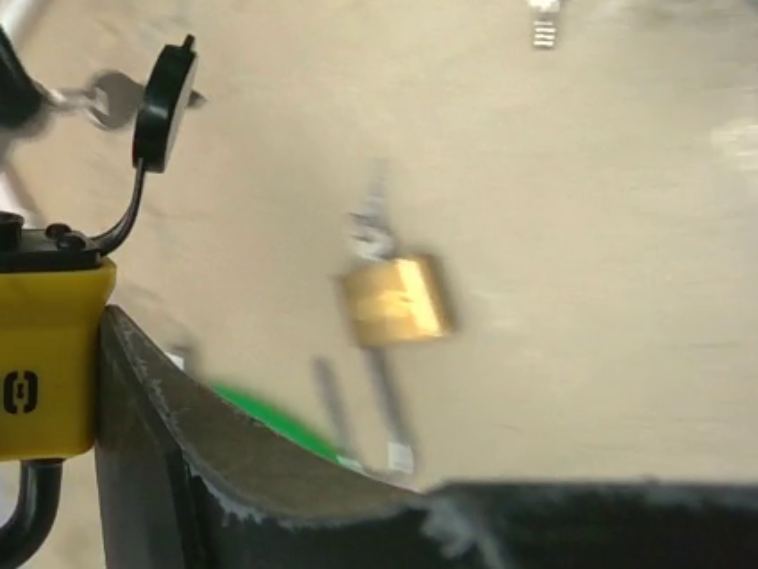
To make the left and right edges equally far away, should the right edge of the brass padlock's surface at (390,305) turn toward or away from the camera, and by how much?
turn it away from the camera by 29°
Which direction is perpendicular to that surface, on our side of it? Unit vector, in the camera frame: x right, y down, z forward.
(-0.49, 0.08, -0.87)
